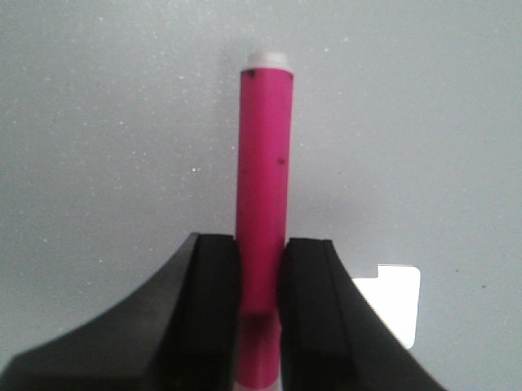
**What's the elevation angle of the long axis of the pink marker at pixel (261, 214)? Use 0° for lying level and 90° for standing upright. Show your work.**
Ends: upper (266, 52); lower (256, 389)
Axis, lower to upper (right, down, forward): x=0.03, y=-0.99, z=-0.10
Up: x=0.10, y=0.12, z=-0.99
Result: 1 deg

